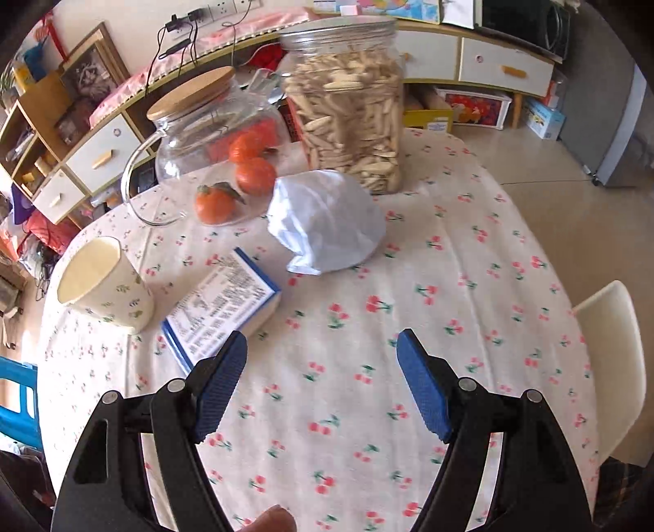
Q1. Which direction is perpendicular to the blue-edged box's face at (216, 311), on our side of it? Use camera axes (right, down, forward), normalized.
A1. (-0.14, -0.46, -0.88)

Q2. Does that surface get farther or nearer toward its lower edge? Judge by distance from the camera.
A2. Nearer.

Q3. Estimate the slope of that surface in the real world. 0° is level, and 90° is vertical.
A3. 1°.

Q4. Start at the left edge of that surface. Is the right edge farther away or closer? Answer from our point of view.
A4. Closer.

